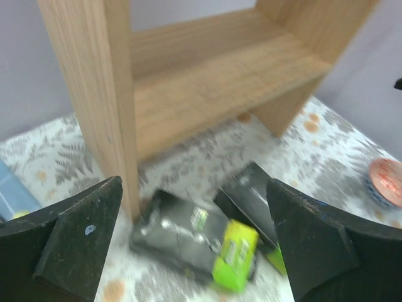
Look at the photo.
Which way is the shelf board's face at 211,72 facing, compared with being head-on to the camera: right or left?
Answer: right
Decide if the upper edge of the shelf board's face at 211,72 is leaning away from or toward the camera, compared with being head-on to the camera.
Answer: away
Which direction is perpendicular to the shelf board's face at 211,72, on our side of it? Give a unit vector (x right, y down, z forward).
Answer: (0.19, -0.56, -0.81)
